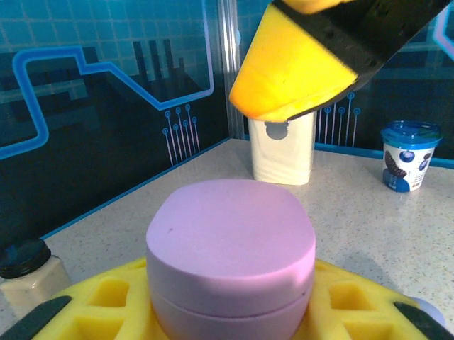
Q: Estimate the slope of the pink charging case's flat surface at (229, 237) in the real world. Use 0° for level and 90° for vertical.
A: 6 degrees
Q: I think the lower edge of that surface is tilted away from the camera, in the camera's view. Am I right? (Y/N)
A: N
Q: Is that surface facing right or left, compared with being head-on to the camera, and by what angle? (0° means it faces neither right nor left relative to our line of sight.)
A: 1 degree right
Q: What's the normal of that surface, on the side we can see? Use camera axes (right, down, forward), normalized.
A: [0.01, -0.92, -0.40]
